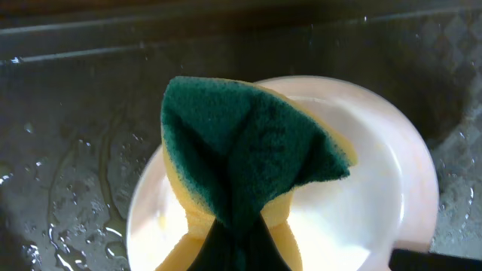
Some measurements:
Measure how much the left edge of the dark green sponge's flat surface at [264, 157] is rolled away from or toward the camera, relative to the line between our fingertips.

0°

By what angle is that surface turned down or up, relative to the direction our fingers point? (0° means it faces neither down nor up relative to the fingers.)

26° up

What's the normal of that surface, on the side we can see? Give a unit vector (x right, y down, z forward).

[0.01, 0.01, -1.00]

